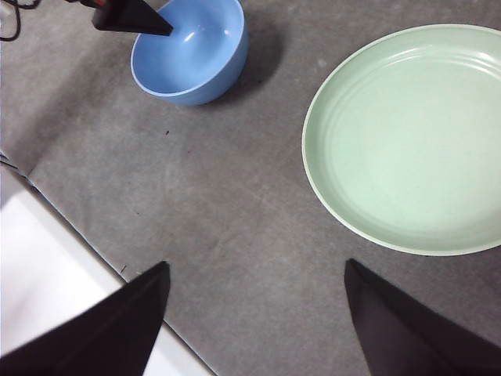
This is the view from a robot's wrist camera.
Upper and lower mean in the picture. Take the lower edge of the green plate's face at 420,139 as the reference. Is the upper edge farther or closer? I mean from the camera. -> farther
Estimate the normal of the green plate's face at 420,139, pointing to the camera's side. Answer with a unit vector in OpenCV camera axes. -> (-0.39, -0.34, -0.86)
